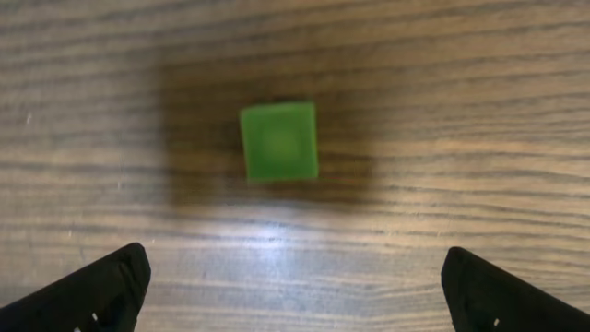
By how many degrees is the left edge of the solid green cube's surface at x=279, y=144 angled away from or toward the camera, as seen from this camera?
4° away from the camera
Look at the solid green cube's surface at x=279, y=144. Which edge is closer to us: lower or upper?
the upper edge
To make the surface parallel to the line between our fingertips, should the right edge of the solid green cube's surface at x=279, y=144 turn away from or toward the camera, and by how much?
turn it 1° away from the camera
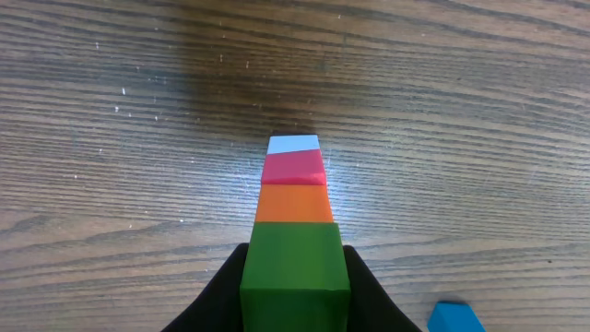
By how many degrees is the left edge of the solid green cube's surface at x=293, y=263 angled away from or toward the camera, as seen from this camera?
0°
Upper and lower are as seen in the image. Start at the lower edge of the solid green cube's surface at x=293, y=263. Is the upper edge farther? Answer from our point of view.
yes
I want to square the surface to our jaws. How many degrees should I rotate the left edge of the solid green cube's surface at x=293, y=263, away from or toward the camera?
turn it 1° toward the camera
